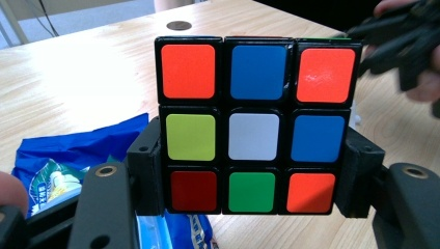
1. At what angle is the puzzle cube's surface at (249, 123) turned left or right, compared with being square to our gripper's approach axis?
Left by 2°
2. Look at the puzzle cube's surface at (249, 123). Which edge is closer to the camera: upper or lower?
Upper
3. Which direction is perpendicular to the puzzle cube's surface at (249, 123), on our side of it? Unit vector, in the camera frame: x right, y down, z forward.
[-0.04, 0.28, -0.96]
